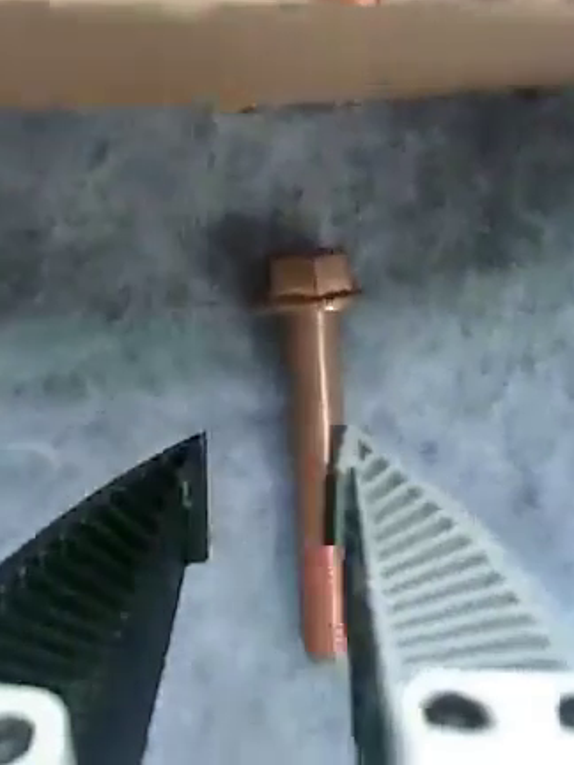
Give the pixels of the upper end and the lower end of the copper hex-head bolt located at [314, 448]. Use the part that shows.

[310, 252] and [320, 659]

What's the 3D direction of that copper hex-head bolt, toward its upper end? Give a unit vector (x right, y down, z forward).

[-0.03, -0.97, -0.24]

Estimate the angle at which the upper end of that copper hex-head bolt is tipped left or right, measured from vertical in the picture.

left by 1 degree

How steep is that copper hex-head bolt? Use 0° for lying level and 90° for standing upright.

3 degrees

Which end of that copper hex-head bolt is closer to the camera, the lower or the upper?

upper

